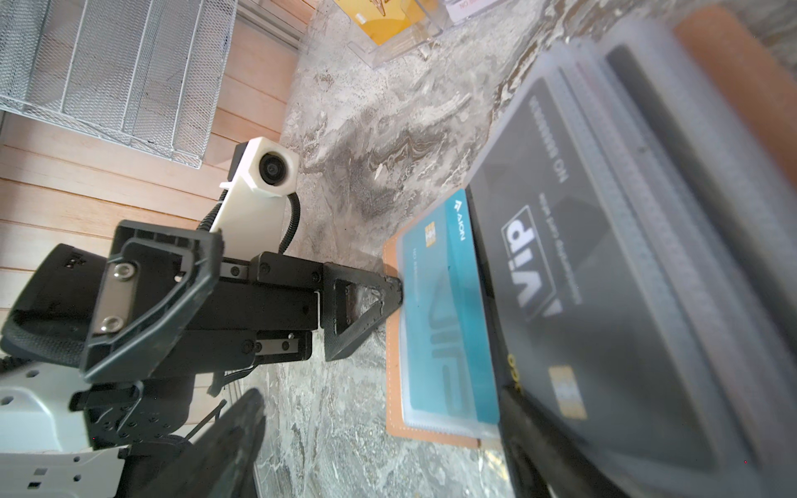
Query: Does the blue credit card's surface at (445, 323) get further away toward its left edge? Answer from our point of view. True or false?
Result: True.
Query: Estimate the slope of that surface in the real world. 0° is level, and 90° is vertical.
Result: 5 degrees.
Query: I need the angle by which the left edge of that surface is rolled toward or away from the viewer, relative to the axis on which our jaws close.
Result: Away by 61 degrees.
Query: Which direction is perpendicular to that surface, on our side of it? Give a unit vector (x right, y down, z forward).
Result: [-0.84, -0.14, -0.53]
